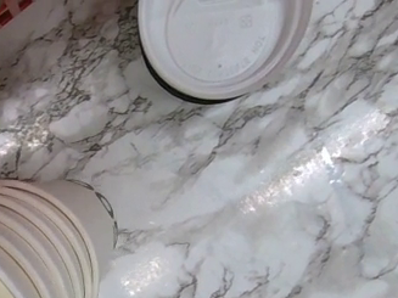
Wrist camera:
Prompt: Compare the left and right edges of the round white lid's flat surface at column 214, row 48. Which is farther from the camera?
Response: the right edge

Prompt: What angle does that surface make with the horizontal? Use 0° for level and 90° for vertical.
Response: 7°

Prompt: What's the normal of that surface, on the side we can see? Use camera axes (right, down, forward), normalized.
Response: [0.17, -0.04, -0.98]

